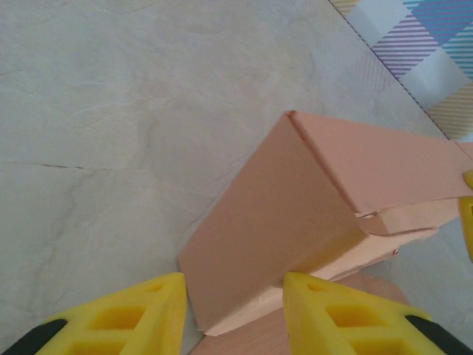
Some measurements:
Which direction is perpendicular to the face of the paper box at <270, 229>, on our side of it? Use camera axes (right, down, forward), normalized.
(-0.80, 0.01, -0.60)

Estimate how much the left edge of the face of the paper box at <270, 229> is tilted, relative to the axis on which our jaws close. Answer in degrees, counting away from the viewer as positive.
54

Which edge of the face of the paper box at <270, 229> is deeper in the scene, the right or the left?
the left edge

